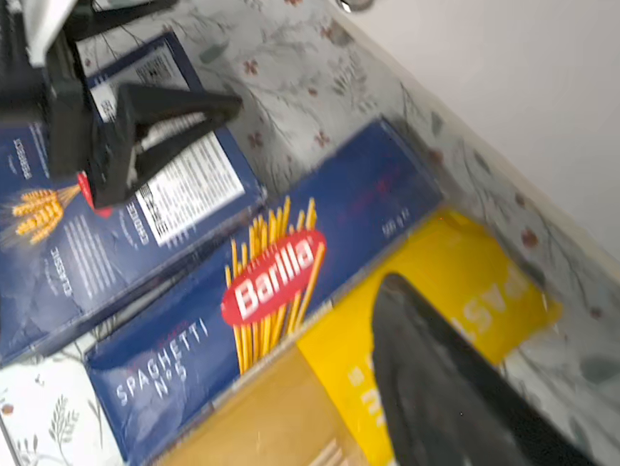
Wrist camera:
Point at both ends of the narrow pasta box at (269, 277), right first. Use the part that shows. (414, 150) and (106, 420)
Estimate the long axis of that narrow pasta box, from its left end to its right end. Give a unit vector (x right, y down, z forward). x=0.77, y=-0.62, z=0.14
